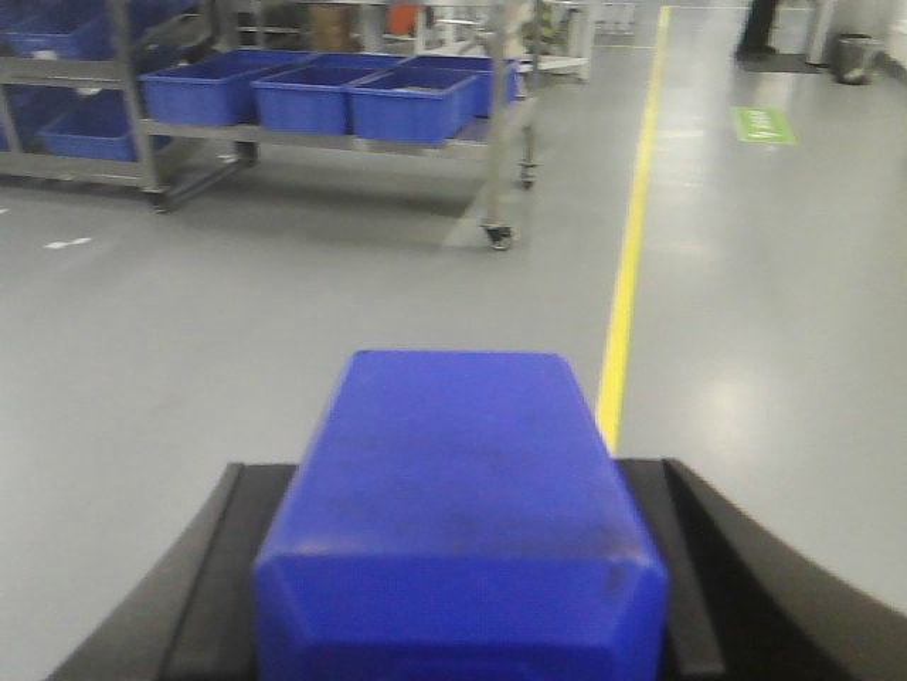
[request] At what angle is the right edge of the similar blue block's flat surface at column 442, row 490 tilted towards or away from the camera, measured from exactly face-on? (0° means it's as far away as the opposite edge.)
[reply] 0°
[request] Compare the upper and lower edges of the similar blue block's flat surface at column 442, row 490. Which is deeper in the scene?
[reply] upper
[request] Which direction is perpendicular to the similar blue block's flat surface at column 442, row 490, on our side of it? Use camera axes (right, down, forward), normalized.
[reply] (0.00, -0.92, -0.40)
